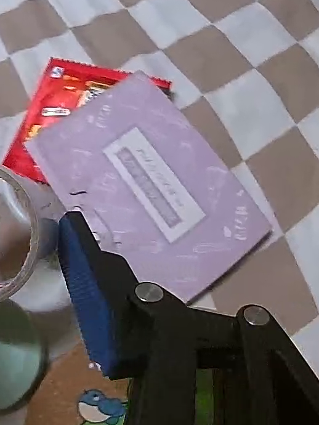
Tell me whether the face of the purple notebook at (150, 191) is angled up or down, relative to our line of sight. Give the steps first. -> Normal (right, down, forward): x=0.15, y=-0.24, z=-0.96
Result: up
